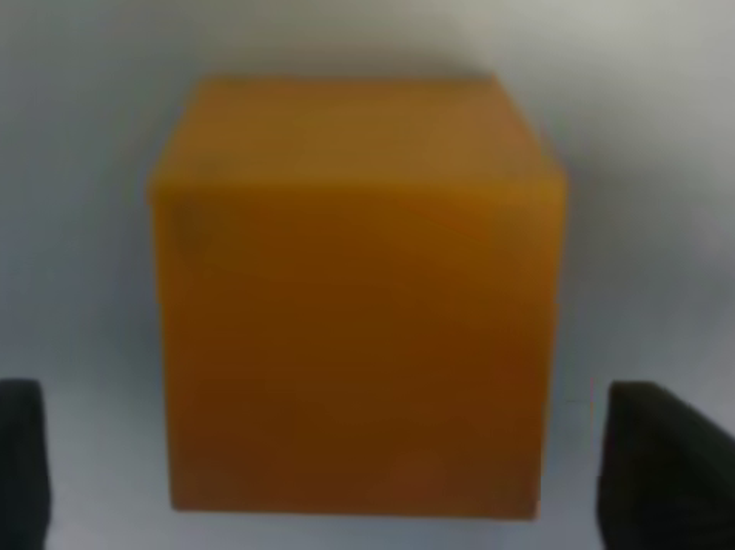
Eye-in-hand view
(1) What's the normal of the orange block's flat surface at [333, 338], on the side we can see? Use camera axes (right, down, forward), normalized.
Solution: x=0.03, y=0.42, z=-0.91
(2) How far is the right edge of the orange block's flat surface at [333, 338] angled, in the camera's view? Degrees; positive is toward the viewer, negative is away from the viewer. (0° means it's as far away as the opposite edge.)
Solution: 0
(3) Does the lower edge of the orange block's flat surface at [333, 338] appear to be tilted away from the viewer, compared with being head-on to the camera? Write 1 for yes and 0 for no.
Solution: 1
